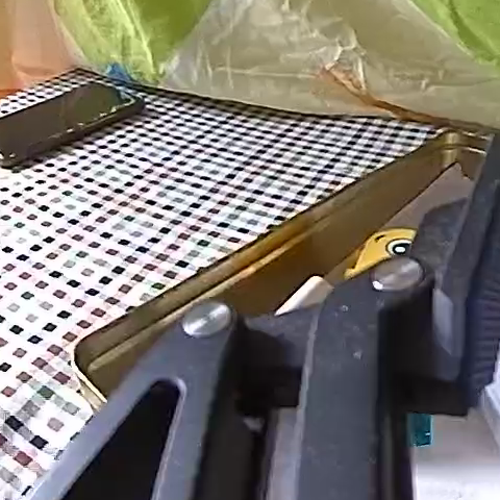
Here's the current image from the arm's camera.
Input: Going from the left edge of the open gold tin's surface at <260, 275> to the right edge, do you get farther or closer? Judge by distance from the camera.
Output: Farther
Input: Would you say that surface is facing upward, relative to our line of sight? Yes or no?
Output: No
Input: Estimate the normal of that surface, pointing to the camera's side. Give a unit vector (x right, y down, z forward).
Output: [0.70, 0.28, -0.66]
